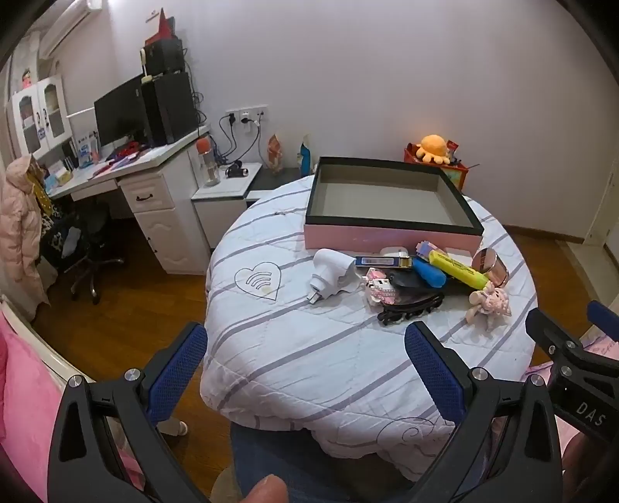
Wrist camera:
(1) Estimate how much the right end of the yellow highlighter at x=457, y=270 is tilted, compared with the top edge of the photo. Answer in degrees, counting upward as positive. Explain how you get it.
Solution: Ends: right x=485, y=286; left x=428, y=254
Result: -29
